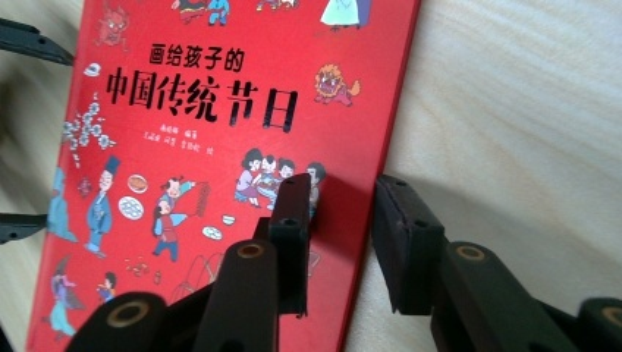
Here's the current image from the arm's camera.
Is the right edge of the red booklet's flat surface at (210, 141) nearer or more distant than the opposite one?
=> Nearer
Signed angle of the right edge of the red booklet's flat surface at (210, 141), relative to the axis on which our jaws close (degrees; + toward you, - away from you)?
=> 22
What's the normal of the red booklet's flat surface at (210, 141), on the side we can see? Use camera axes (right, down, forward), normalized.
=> x=-0.37, y=-0.02, z=-0.93
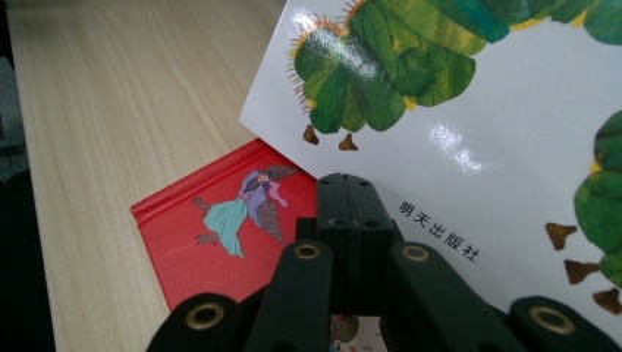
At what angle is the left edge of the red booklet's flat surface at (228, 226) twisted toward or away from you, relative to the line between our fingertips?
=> 4 degrees away from me
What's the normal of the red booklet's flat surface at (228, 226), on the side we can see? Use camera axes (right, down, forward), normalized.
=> x=-0.06, y=-0.51, z=-0.86
